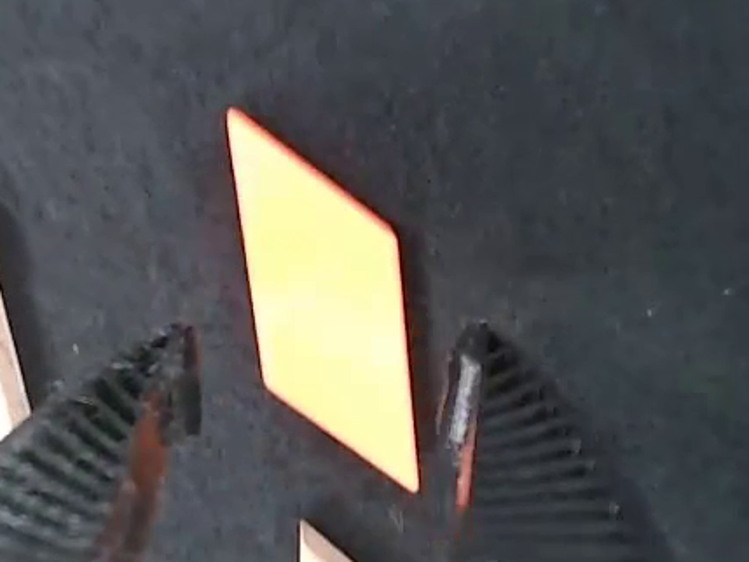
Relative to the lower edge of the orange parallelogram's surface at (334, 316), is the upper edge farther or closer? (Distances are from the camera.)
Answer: closer
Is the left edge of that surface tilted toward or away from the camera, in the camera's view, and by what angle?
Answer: away from the camera by 4°
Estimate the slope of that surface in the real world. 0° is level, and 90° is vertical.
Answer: 5°
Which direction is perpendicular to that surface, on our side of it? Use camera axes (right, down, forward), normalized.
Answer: x=-0.02, y=0.34, z=-0.94
